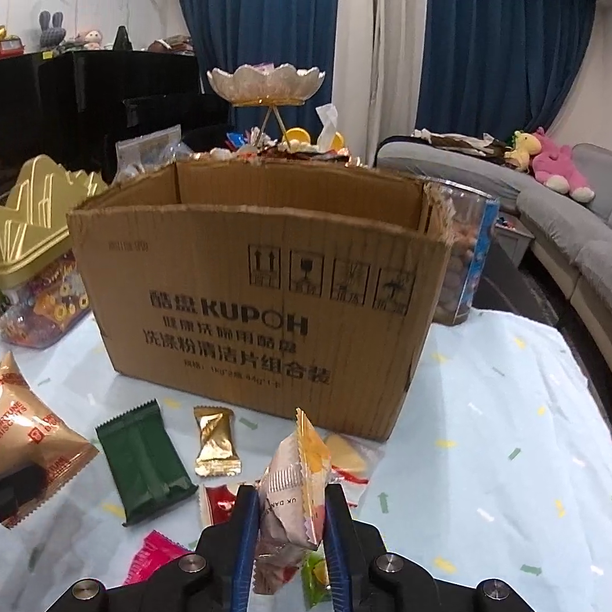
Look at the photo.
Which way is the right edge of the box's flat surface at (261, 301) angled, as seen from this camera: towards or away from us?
towards us
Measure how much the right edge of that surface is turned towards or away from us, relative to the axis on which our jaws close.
towards us by 18 deg
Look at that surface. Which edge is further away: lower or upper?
the lower edge
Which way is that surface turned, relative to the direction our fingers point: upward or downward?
downward
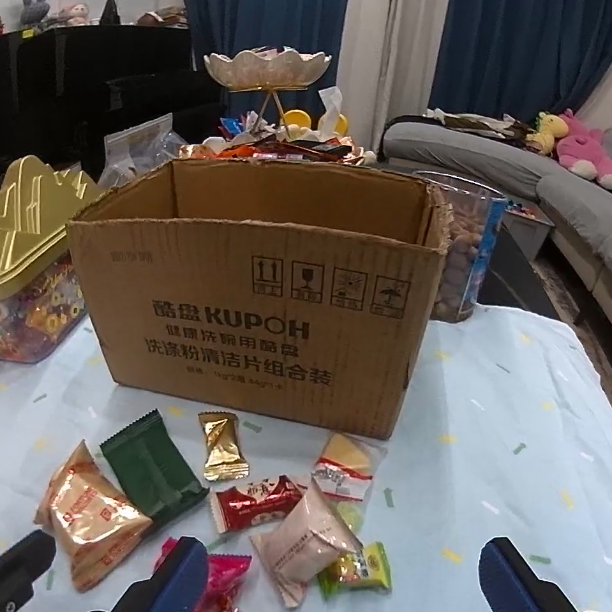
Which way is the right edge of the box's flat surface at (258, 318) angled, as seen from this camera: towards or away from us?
towards us
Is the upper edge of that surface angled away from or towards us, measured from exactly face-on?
towards us
